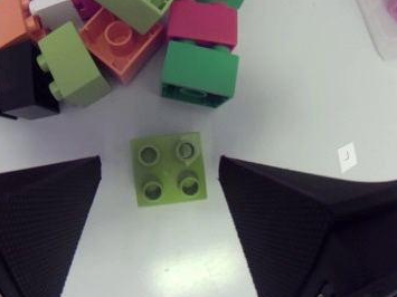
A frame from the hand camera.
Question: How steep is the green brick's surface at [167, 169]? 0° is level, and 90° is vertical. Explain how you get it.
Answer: Normal (right, down, forward): x=0.13, y=-0.01, z=-0.99
Up: x=0.16, y=0.01, z=-0.99
Result: 2 degrees

